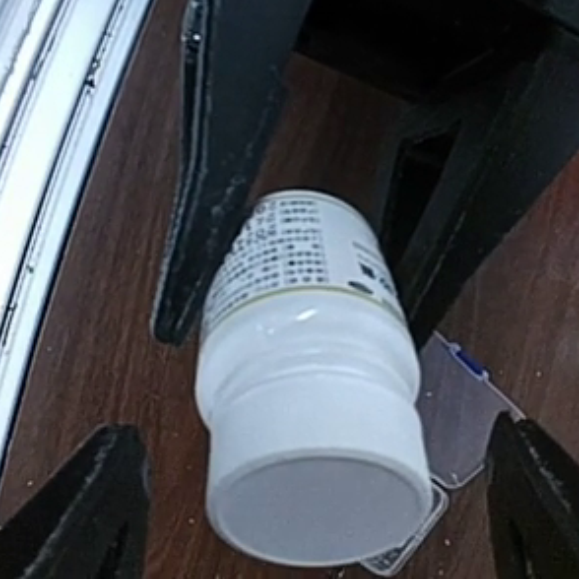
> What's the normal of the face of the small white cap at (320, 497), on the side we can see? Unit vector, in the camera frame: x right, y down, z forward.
[0.01, 0.57, -0.82]
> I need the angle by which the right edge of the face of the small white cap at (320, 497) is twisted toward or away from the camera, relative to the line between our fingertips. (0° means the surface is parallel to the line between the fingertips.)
2° away.
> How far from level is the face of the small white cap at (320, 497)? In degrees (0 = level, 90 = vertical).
38°.
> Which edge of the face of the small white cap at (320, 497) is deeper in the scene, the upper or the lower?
Lower.
